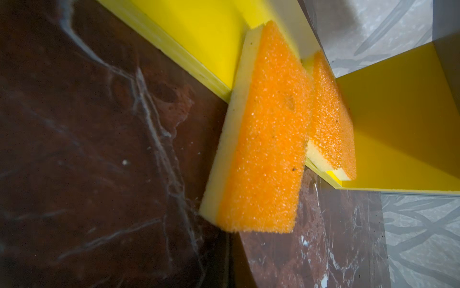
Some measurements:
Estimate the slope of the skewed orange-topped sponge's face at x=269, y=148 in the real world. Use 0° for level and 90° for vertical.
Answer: 7°.
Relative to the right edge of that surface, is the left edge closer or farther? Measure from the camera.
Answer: Closer.
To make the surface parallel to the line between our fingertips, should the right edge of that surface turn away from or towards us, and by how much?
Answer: Turn it towards us by 37°.
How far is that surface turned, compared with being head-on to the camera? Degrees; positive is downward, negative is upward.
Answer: -3
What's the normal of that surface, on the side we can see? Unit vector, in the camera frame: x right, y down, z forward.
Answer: (0.62, -0.05, -0.78)
